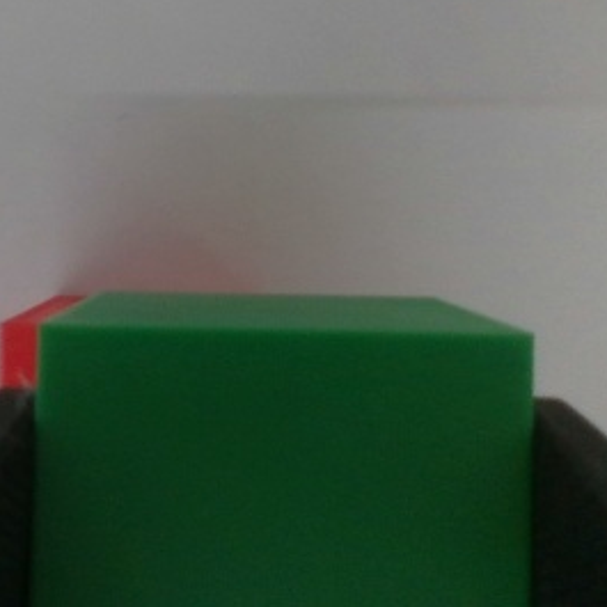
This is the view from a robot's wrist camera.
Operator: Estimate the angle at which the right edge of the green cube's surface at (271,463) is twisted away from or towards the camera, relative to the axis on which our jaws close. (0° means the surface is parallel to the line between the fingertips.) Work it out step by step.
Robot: Normal (right, down, forward): (0.09, 0.00, -1.00)
Line between the fingertips: (1.00, 0.00, 0.08)
Result: 1 deg away
